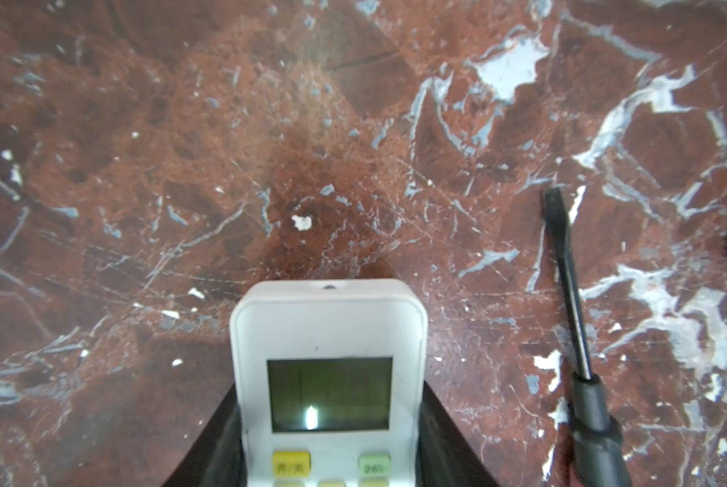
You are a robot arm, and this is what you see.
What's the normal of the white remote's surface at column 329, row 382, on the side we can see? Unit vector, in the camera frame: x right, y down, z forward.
x=0.12, y=0.22, z=-0.97
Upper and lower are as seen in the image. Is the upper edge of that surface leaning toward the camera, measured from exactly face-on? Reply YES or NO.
YES
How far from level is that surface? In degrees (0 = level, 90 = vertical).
2°
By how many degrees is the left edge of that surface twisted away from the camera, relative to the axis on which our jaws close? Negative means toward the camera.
0
